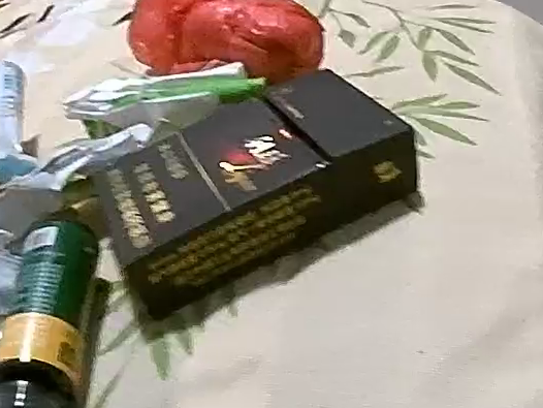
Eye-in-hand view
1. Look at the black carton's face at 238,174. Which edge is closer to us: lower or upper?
Lower.
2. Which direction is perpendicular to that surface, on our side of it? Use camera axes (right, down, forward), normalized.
x=-0.26, y=-0.76, z=-0.59
